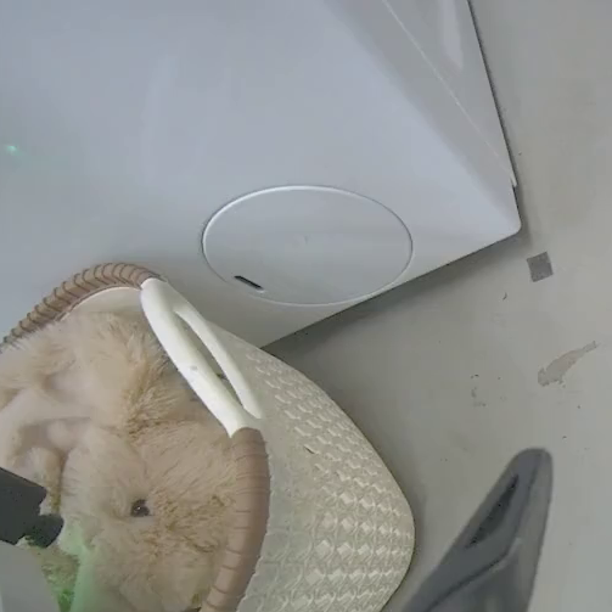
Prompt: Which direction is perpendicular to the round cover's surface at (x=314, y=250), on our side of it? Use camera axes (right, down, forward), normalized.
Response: x=0.08, y=0.84, z=-0.54

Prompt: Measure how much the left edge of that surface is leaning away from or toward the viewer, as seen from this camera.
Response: 6° toward.

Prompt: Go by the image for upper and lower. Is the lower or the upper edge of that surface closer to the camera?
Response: Upper.

